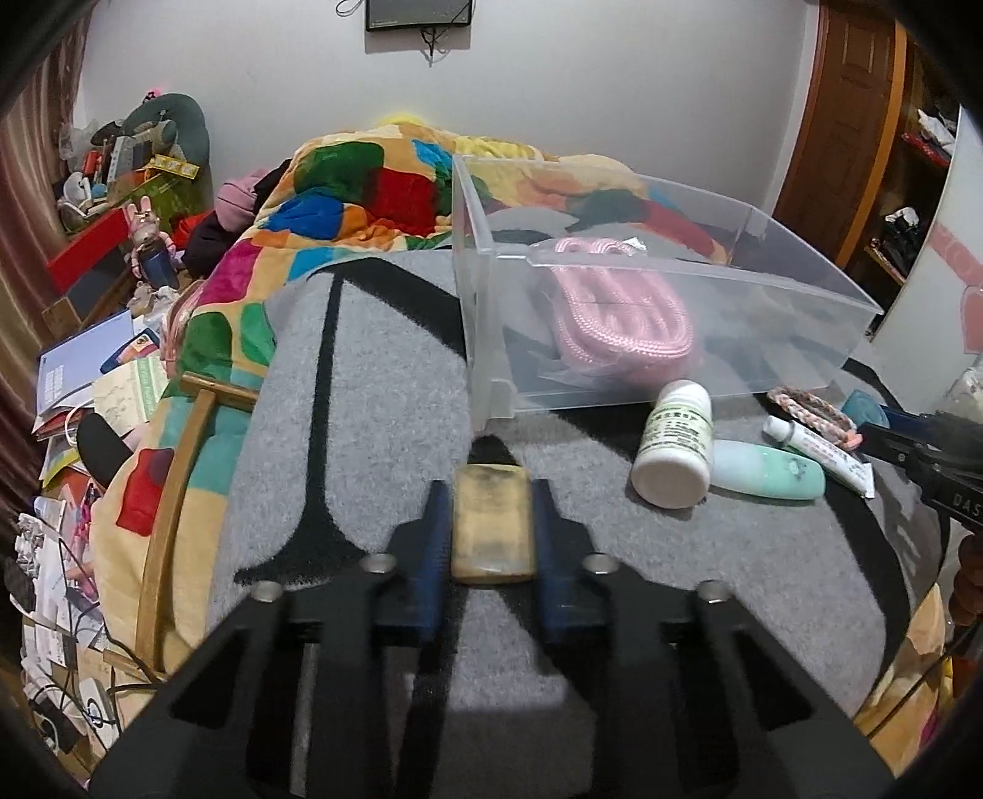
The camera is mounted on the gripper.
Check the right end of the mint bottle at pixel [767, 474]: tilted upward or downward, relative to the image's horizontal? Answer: Downward.
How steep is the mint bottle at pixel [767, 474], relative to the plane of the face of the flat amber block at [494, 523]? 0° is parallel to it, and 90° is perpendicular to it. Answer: 3°.
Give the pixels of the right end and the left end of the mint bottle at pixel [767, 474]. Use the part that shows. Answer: [825, 487] and [708, 460]
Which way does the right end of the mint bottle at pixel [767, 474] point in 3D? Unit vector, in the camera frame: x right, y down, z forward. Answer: x=0.97, y=0.23, z=-0.12
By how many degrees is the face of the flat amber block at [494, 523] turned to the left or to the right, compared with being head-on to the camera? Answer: To the right by 1°.
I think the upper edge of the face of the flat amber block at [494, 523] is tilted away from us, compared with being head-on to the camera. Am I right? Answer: Yes.
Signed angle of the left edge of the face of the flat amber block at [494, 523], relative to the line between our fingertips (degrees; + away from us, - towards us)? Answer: 0
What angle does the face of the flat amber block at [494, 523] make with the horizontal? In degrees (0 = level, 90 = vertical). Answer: 3°.
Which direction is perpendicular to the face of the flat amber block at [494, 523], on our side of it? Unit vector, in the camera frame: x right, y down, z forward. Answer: x=0.02, y=-0.66, z=-0.75
